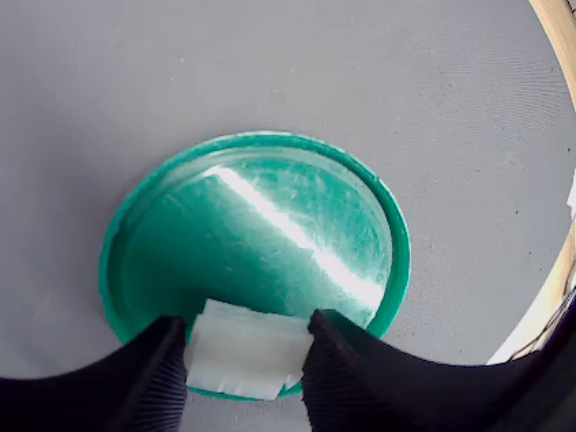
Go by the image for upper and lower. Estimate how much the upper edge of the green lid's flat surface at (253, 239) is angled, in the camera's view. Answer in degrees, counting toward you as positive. 14
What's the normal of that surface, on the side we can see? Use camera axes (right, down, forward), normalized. [0.19, 0.18, -0.96]
